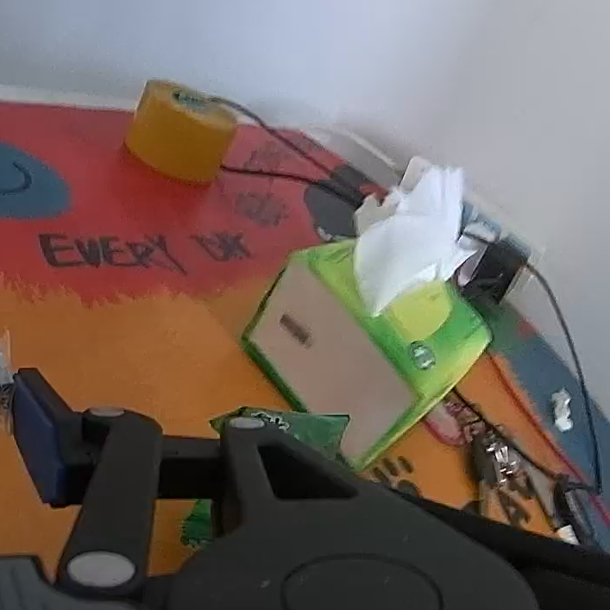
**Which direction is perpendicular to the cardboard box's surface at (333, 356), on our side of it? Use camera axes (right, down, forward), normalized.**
(-0.50, 0.15, -0.85)

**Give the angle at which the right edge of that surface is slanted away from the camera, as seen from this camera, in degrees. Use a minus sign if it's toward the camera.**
-28

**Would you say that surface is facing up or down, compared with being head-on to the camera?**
down

